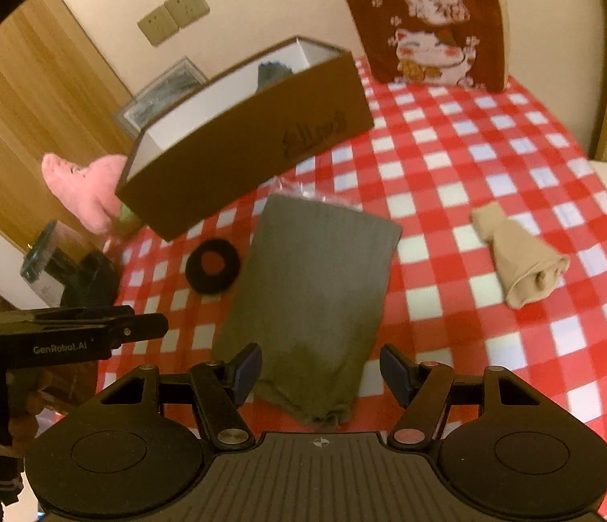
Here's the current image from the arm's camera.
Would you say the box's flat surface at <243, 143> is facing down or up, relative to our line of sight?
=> down
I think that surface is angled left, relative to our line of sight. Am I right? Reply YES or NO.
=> NO
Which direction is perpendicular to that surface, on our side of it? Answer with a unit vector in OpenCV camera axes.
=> x=0.29, y=0.72, z=-0.63
